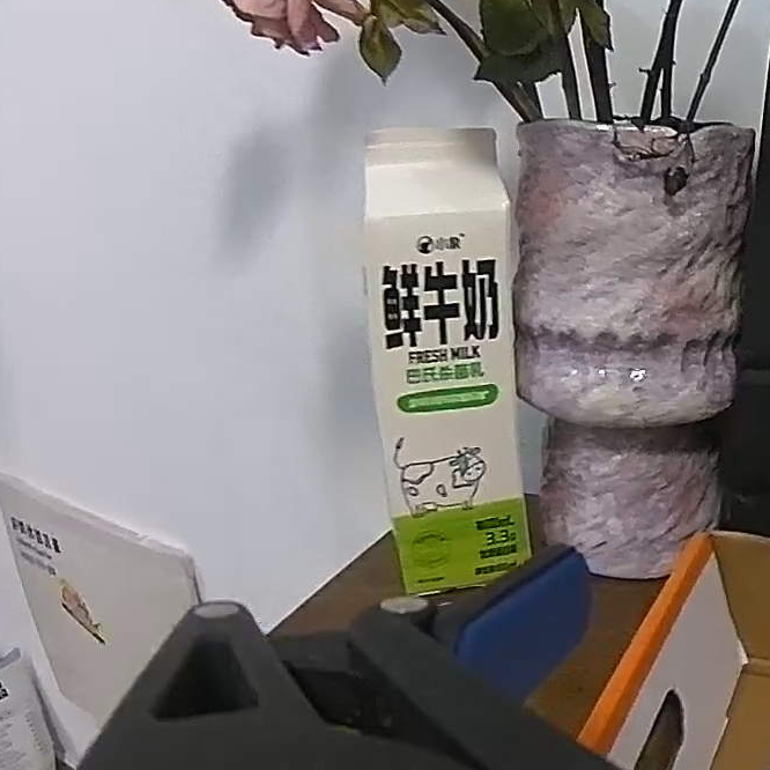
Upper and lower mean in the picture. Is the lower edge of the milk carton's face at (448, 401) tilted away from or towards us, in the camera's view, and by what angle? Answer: away by 17°
